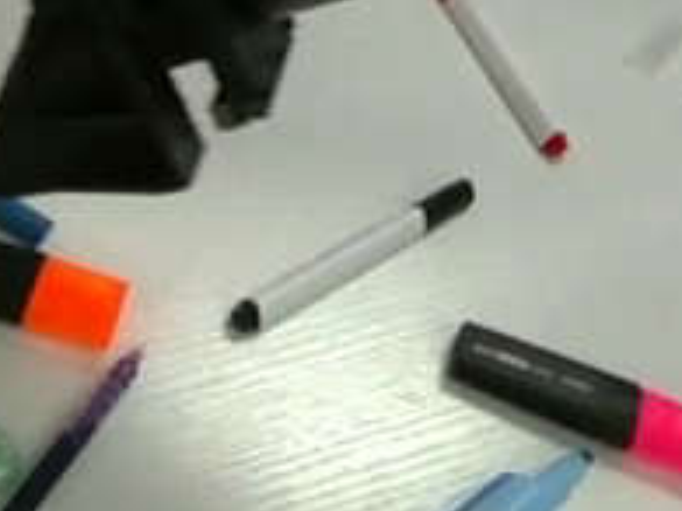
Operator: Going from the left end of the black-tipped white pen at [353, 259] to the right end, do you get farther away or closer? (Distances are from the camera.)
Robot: Farther away
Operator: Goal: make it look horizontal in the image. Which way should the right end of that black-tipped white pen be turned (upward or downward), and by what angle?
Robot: Turn it 30 degrees down
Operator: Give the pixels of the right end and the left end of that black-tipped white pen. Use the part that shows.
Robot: [472, 190] and [230, 329]
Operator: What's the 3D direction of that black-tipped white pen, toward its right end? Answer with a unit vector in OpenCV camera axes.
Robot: [0.76, -0.41, 0.51]
